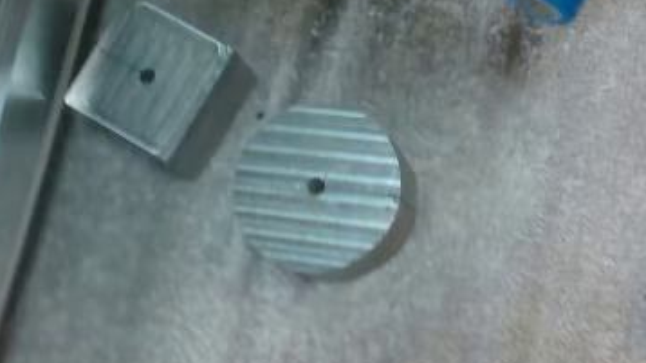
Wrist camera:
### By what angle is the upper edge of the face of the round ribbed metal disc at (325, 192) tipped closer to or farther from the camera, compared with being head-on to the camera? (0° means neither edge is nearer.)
8 degrees farther

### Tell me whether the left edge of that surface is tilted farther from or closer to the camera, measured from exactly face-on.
farther

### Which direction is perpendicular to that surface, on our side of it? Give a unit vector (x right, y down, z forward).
(-0.23, -0.14, -0.96)

